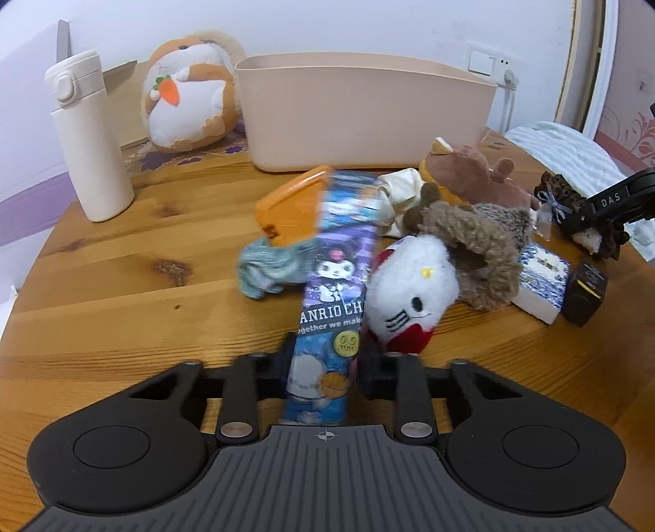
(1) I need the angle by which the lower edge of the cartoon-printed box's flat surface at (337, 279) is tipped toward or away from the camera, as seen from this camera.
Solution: 17° toward the camera
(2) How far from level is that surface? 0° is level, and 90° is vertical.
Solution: 26°
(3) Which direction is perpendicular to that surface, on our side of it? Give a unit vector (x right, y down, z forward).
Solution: x=-0.02, y=-0.34, z=-0.94
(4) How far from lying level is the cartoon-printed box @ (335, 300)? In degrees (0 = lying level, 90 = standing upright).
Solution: 26°
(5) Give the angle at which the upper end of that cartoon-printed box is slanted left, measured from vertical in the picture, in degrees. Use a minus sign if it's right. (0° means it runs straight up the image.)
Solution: -11
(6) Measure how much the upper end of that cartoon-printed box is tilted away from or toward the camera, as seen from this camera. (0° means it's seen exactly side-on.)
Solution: 15° away from the camera
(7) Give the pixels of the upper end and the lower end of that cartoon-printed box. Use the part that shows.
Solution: (358, 171) and (310, 427)
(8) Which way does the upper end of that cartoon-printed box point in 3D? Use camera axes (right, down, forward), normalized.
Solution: x=0.18, y=-0.93, z=0.32
